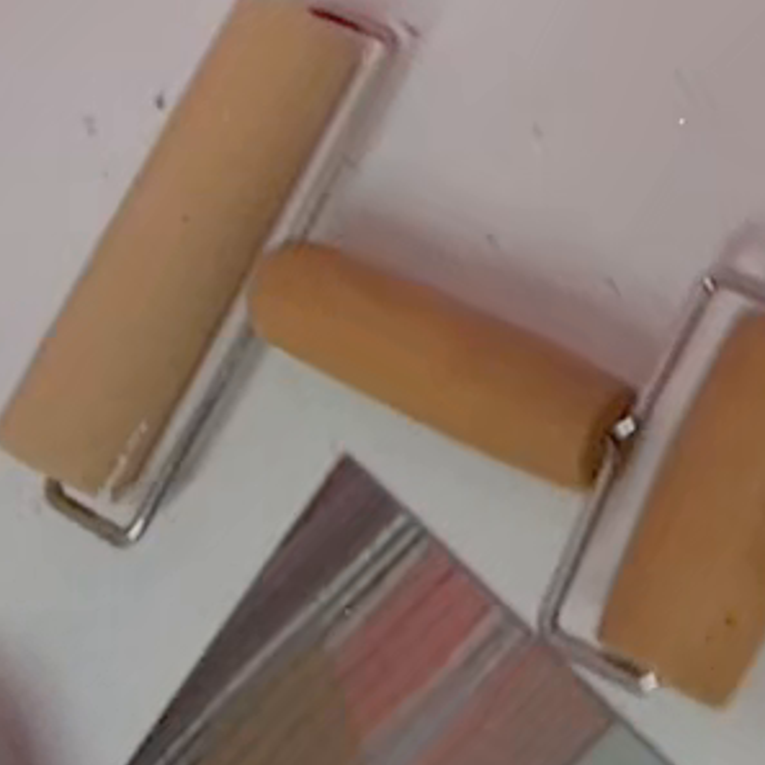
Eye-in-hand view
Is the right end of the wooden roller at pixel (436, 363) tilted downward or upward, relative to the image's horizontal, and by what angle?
downward by 26°
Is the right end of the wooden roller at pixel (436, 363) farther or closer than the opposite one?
closer
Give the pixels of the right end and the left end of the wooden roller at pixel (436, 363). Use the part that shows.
(614, 450) and (254, 273)
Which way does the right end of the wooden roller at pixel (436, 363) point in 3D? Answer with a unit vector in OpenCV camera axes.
x=0.70, y=0.35, z=-0.62
